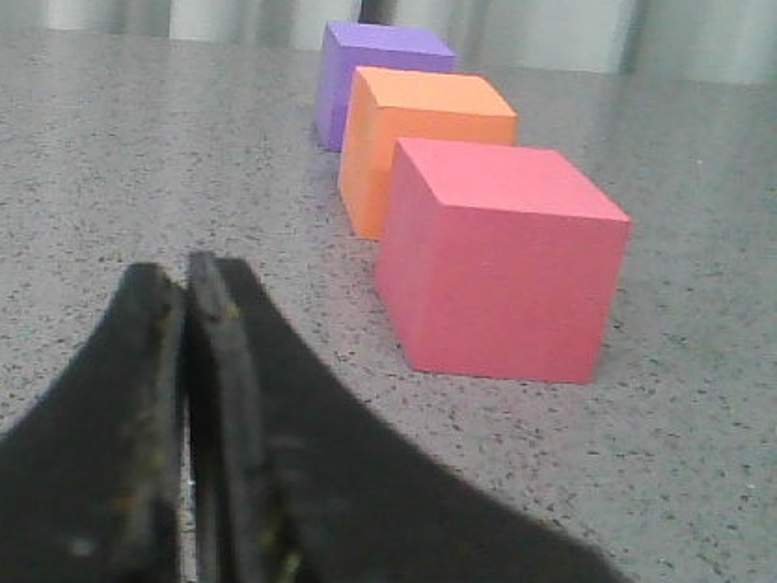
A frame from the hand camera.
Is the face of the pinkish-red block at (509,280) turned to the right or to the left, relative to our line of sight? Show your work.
Normal (right, down, forward): x=0.19, y=0.49, z=-0.85
Result: right
